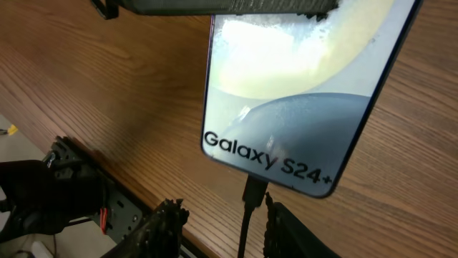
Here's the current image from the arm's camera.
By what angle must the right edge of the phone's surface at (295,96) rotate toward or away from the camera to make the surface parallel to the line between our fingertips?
Turn it away from the camera by 23°.
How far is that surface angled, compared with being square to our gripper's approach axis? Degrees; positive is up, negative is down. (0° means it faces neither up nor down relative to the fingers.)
-2
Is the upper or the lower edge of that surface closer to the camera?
Upper.
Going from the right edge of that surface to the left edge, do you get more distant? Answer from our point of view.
Yes.
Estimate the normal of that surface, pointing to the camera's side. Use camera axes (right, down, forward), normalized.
x=-0.39, y=0.41, z=-0.83
